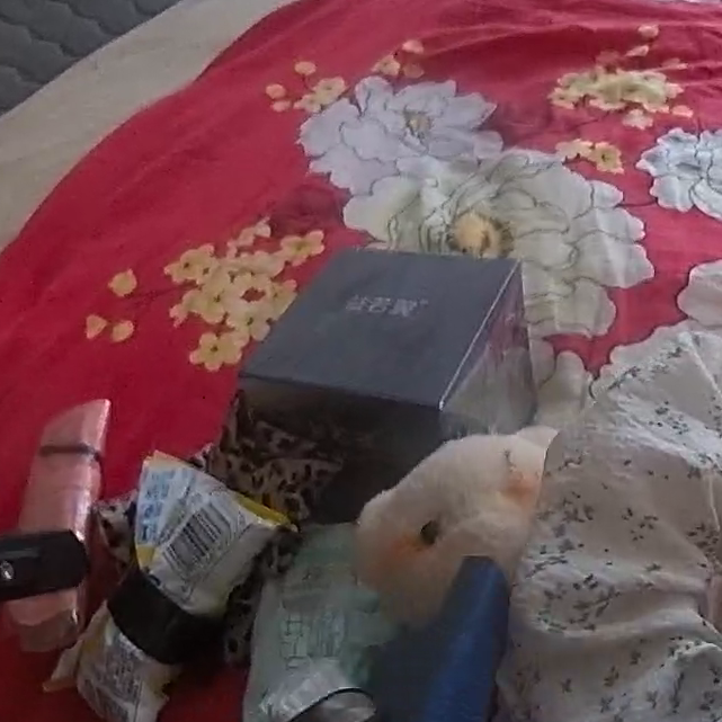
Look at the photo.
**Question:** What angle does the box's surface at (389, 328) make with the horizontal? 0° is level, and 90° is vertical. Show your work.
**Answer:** Normal (right, down, forward): [-0.26, -0.73, -0.63]
Up: [-0.21, -0.68, -0.71]
Result: 6 deg.

